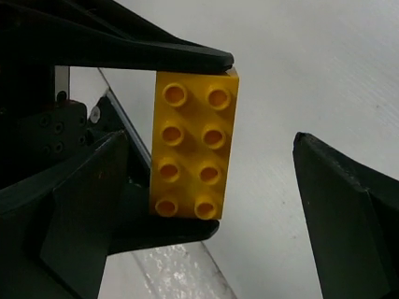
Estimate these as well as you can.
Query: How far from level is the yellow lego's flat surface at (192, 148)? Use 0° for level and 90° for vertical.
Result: 48 degrees
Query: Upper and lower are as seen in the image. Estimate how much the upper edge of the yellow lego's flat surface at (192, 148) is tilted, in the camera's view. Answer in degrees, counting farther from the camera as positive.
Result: -24
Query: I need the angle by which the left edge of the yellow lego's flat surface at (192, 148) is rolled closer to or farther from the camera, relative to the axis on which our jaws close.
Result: 2 degrees closer
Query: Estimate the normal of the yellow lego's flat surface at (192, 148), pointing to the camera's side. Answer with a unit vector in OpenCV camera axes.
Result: [0.00, 0.41, -0.91]
